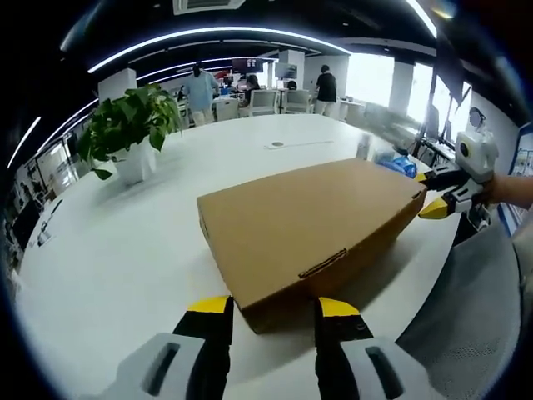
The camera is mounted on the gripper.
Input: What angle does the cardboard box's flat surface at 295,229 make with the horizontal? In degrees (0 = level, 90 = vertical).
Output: 9°.
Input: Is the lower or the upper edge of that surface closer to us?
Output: Lower.
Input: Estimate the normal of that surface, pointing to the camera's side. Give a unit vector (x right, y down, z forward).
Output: x=-0.11, y=-0.86, z=-0.50
